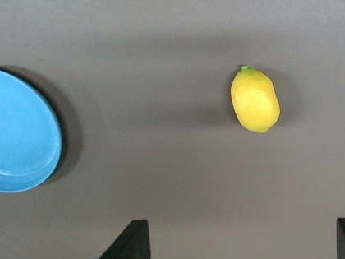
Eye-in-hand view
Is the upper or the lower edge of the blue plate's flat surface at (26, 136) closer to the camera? the upper edge
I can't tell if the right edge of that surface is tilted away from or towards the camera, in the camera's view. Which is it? towards the camera
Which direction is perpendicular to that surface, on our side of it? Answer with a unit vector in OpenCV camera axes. x=-0.33, y=0.33, z=-0.89
